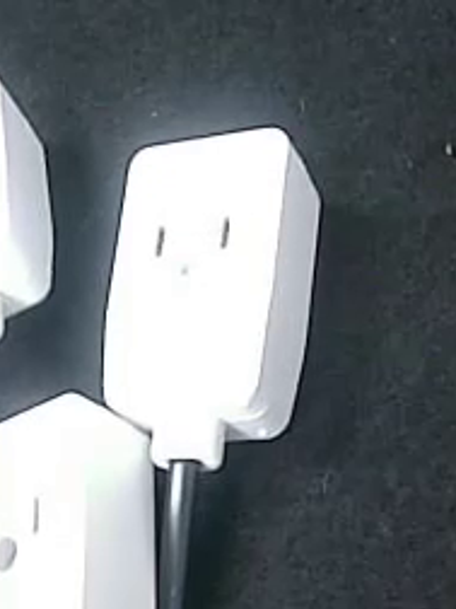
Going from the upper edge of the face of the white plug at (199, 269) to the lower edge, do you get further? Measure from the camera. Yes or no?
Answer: no
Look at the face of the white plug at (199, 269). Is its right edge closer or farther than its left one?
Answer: closer
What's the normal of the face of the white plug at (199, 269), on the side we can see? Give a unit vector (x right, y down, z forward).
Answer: (-0.37, -0.45, -0.81)
